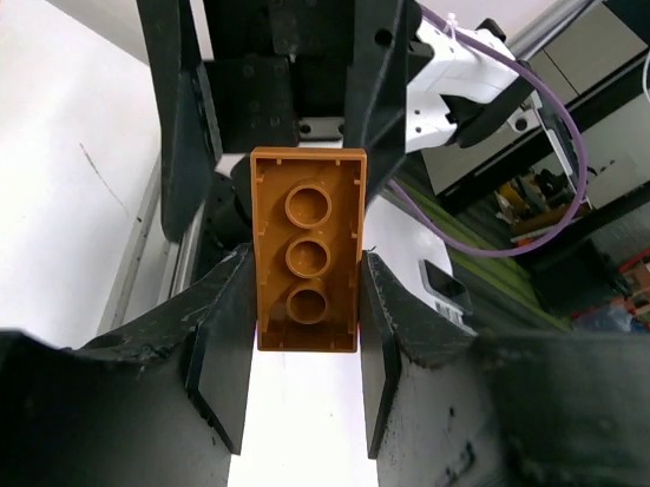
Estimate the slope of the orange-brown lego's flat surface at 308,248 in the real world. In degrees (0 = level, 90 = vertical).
70 degrees.
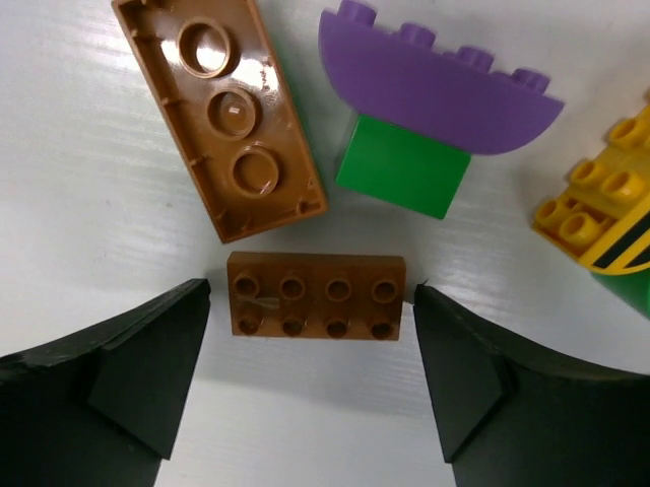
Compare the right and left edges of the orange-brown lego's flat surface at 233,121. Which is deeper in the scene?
The left edge.
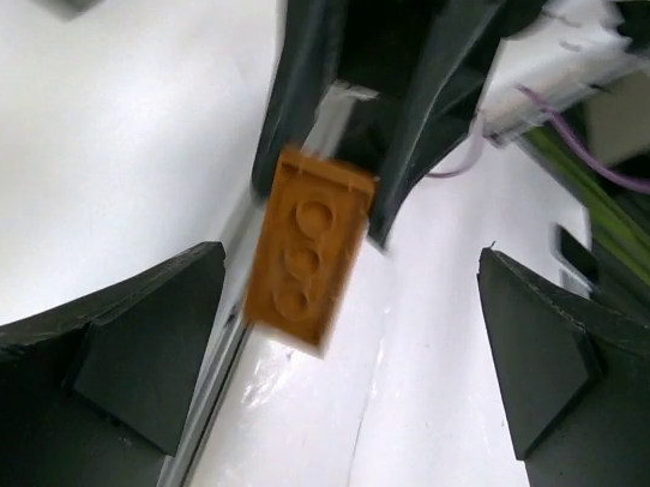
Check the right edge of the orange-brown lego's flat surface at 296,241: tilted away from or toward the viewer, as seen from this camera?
Toward.
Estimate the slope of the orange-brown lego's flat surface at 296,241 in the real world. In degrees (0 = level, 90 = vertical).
60 degrees.
